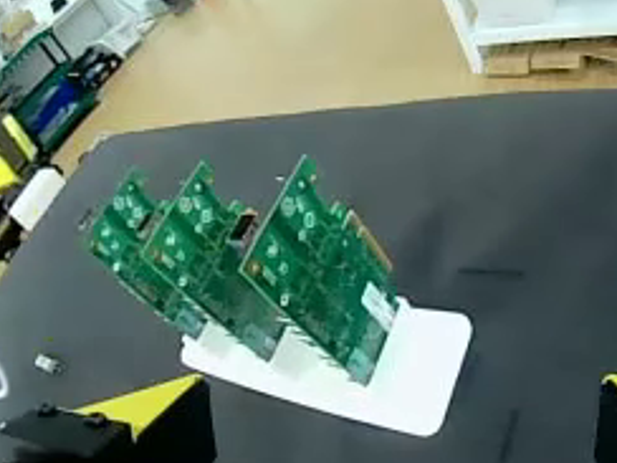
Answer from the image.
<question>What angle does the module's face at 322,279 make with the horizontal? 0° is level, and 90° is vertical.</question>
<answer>89 deg</answer>
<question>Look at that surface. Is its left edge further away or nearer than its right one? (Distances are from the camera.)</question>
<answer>nearer</answer>
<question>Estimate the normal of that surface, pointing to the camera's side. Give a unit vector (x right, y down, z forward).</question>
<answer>x=0.72, y=0.09, z=-0.69</answer>
